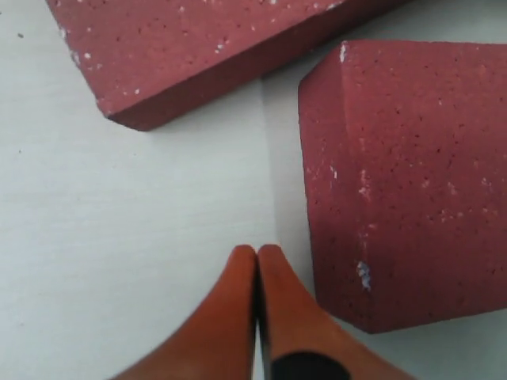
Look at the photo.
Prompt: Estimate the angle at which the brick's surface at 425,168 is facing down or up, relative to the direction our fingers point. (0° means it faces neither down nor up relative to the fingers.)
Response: Up by 26°.

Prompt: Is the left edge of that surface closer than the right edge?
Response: Yes.

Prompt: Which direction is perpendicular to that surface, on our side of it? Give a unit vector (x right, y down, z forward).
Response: (0.24, -0.04, -0.97)

